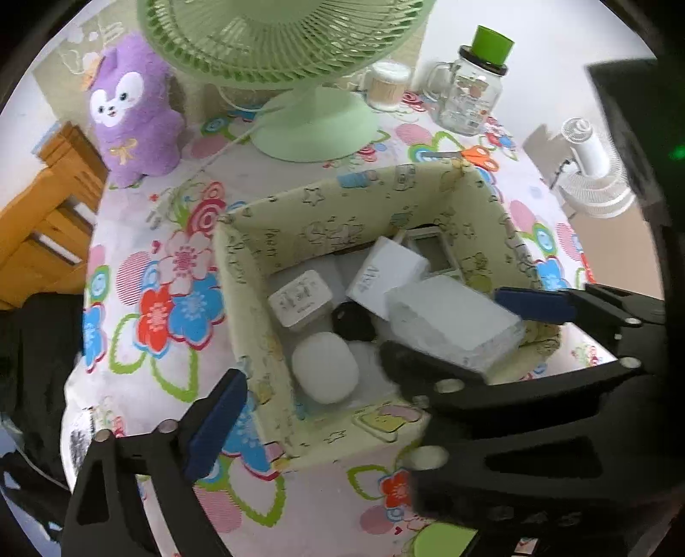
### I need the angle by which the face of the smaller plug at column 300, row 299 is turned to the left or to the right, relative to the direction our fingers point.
1 degree to the left

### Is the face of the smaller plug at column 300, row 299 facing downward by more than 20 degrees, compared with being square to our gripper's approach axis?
no

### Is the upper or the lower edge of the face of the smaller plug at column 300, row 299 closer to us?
the lower edge

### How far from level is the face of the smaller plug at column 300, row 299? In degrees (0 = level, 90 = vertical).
4 degrees

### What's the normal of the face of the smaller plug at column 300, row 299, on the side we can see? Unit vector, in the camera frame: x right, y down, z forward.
(0.00, -0.31, -0.95)

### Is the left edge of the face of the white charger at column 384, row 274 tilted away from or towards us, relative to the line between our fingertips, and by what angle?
21 degrees away from us

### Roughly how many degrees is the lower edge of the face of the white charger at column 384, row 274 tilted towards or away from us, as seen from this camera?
13 degrees towards us

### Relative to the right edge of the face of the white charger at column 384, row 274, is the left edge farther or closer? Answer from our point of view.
farther

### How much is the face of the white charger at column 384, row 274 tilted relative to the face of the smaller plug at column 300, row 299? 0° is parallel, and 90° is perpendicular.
22 degrees

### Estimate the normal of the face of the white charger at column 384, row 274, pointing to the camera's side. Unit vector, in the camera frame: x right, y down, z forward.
(-0.36, -0.20, -0.91)

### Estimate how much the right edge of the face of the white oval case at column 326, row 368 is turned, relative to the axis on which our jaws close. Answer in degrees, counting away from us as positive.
0

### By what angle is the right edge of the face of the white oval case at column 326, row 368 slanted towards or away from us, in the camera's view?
3 degrees towards us

